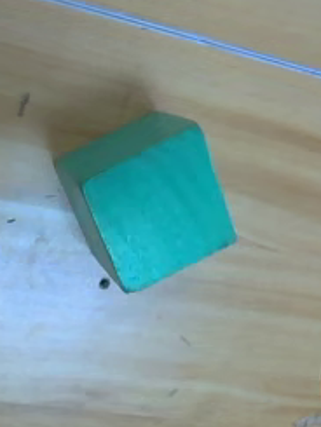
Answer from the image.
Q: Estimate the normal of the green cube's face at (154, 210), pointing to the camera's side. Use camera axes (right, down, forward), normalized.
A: [0.32, 0.21, -0.92]
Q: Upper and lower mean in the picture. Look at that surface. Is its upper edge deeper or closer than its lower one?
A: Closer
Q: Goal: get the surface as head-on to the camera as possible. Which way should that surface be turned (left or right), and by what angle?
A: Turn it 19 degrees left
